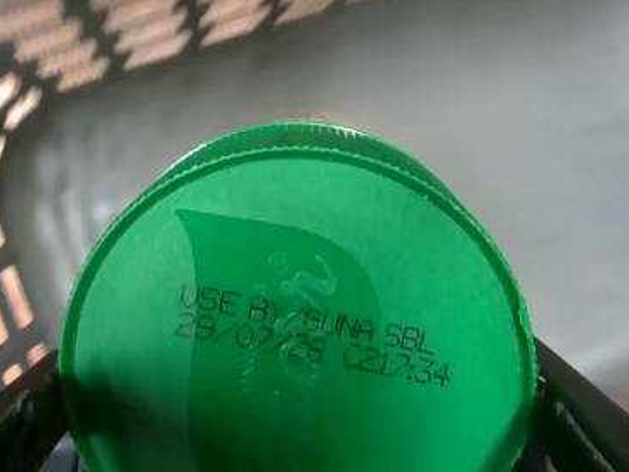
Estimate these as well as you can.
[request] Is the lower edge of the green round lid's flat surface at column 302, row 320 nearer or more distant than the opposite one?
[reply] More distant.
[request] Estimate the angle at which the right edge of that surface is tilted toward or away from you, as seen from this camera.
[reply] Toward by 3°.
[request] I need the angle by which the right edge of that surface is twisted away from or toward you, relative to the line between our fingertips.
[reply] Toward by 2°.
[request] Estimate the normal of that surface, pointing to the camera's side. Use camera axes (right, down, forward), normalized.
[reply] (-0.02, 0.24, -0.97)
